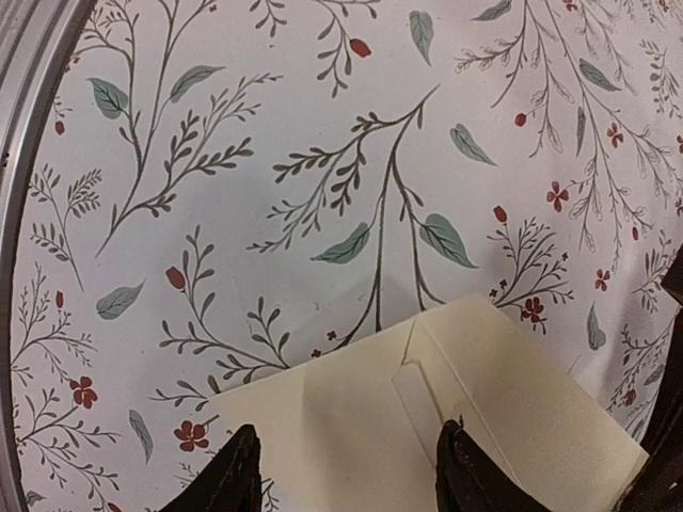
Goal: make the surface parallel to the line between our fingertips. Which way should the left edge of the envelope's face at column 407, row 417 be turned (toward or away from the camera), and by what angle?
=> Turn it 3 degrees away from the camera
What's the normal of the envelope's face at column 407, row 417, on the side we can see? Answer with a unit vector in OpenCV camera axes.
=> (0.04, 0.03, -1.00)
